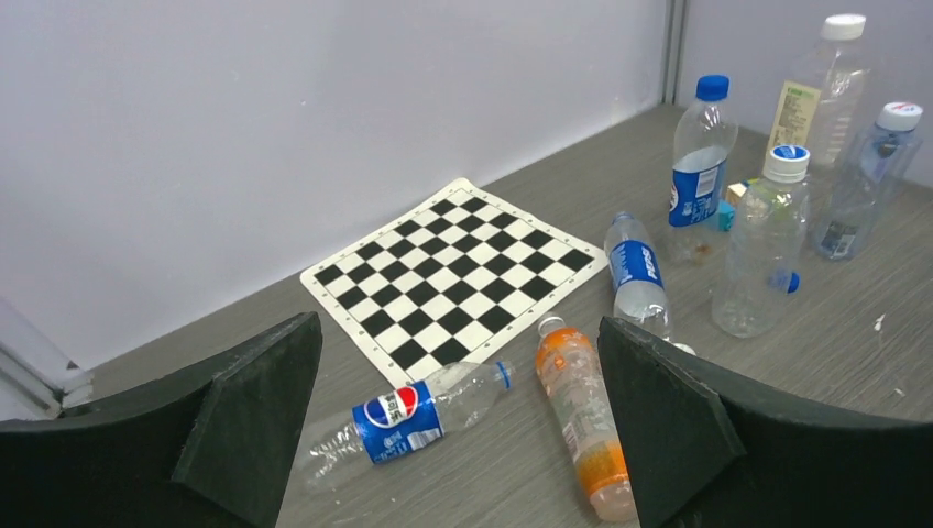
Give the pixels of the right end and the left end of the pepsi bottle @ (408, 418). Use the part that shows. (512, 368) and (293, 473)
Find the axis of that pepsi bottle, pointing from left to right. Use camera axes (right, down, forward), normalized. [0.89, -0.36, 0.26]
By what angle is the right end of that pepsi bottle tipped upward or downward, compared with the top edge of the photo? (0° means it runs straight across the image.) up by 26°
